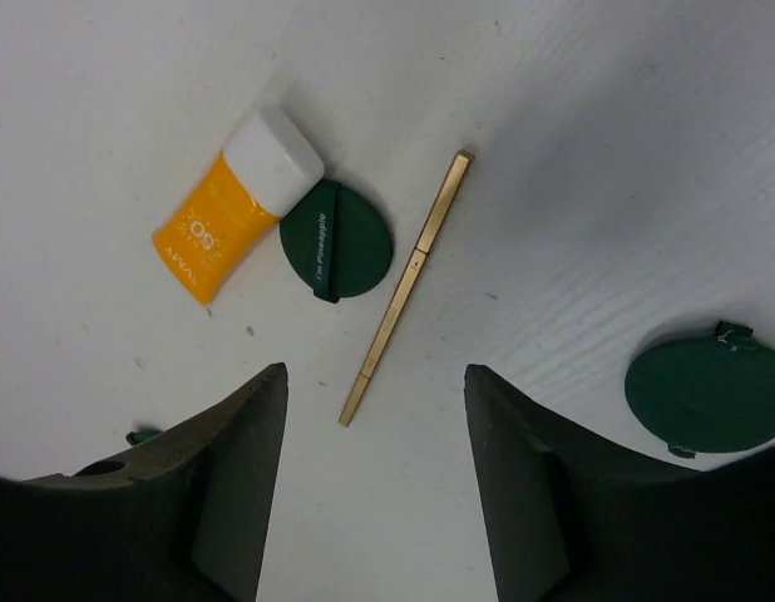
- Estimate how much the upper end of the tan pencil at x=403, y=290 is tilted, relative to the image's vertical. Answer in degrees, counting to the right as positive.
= 24
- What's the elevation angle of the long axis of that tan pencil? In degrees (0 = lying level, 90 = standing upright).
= 1 degree
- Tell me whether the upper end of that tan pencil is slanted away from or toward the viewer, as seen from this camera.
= toward the viewer
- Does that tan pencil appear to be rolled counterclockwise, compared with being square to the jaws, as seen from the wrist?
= no
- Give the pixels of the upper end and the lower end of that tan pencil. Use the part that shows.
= x=466, y=151 and x=342, y=425
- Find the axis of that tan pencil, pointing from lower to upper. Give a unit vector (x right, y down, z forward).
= [0.32, -0.75, -0.58]
